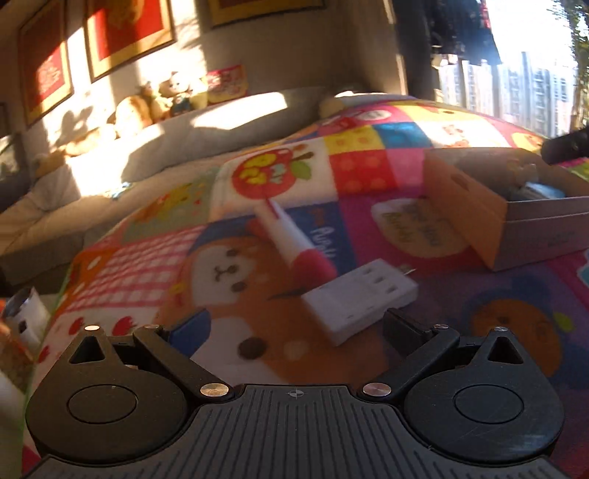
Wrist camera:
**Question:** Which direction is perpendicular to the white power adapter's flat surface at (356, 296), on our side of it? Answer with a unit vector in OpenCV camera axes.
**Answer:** [-0.18, -0.85, -0.49]

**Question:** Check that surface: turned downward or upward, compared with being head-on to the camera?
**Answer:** Up.

